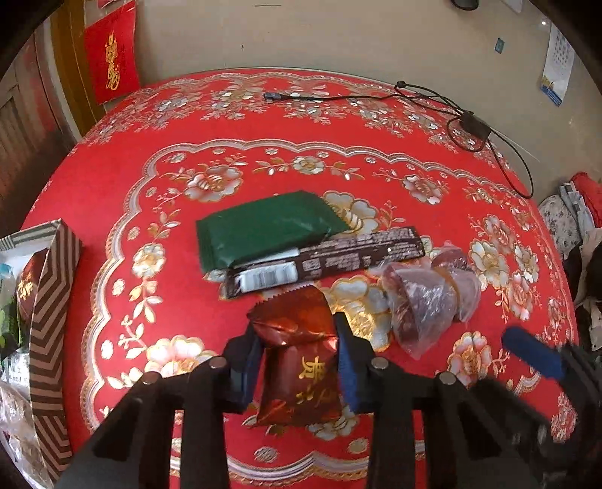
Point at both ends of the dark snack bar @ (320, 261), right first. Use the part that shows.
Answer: (421, 237) and (219, 285)
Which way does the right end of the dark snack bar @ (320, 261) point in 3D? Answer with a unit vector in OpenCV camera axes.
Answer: [0.95, -0.20, 0.26]
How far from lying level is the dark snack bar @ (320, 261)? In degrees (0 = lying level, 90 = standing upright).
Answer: 1 deg
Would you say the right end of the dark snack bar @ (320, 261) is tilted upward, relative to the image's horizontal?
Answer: yes
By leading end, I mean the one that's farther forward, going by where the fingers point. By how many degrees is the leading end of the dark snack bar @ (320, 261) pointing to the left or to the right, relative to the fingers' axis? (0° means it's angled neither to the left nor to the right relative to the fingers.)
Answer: 74 deg to the right
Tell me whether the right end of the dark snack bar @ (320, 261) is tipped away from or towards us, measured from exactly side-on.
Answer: away from us
